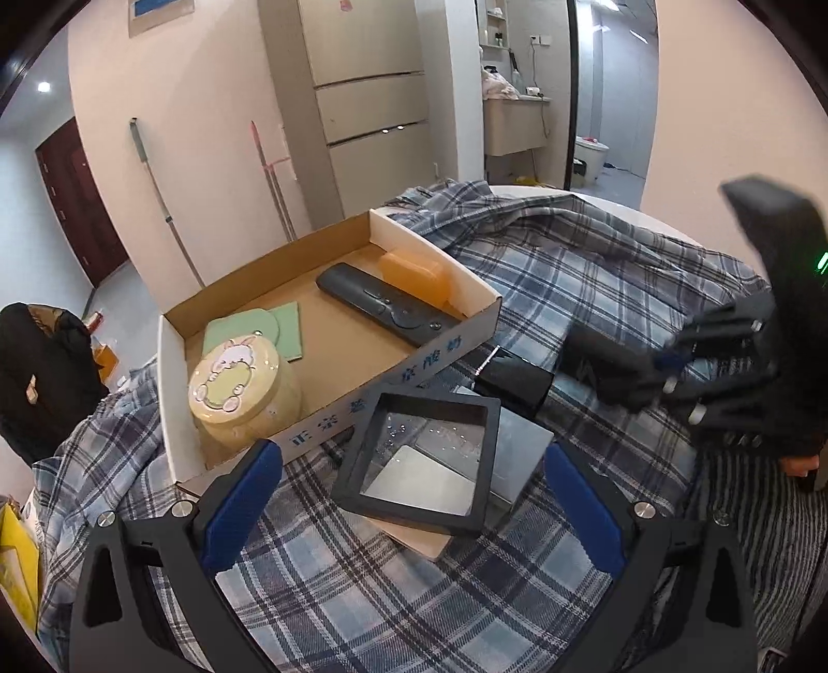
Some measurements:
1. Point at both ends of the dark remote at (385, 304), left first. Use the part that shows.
(321, 268) and (449, 341)
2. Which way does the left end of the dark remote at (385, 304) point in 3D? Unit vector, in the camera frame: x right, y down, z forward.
x=-0.76, y=-0.46, z=0.46
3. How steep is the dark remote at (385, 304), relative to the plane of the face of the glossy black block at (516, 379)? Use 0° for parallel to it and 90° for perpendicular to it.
3°
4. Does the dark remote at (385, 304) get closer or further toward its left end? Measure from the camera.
Further
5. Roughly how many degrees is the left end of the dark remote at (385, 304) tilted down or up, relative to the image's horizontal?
Up by 30°
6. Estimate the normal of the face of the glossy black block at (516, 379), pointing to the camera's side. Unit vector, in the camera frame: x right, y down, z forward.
x=-0.12, y=-0.67, z=-0.74
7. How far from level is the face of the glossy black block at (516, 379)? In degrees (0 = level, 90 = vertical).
3°
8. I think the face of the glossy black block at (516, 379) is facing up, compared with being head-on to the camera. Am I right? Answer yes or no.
Yes
